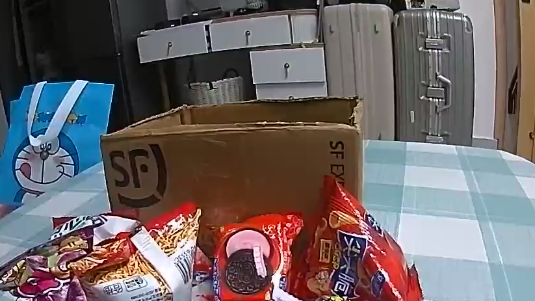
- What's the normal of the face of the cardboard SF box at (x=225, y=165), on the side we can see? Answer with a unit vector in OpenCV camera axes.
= (-0.27, 0.24, -0.93)
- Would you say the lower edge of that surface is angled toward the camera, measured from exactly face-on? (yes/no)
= no
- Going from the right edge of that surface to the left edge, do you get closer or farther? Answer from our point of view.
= farther
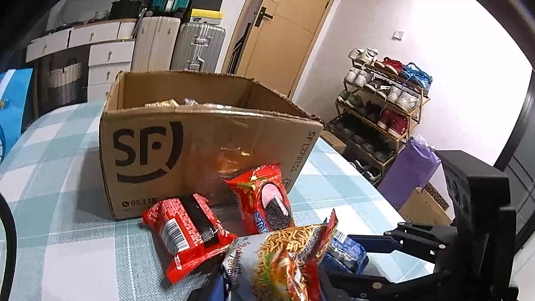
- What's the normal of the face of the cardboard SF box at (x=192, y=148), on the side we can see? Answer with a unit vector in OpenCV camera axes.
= (0.49, 0.53, -0.70)
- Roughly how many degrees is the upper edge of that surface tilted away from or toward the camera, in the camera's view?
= 31° toward
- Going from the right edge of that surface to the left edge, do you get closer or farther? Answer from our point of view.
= closer
